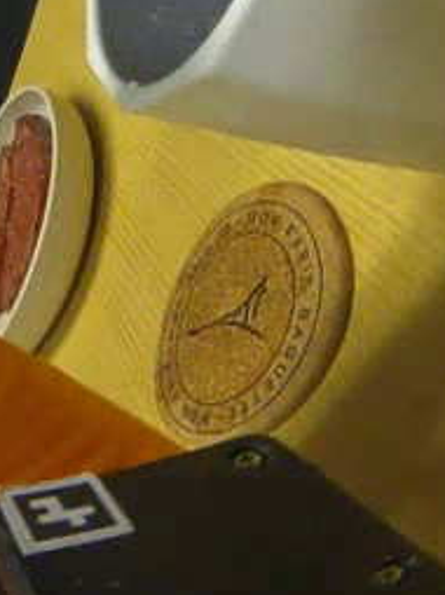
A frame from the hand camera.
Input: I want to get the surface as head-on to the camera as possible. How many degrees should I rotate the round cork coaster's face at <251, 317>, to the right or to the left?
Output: Turn it 52° right
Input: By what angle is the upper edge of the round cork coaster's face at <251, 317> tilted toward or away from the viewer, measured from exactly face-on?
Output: 7° away
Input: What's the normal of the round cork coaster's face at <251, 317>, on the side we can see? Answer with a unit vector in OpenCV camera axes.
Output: (-0.81, -0.09, -0.58)
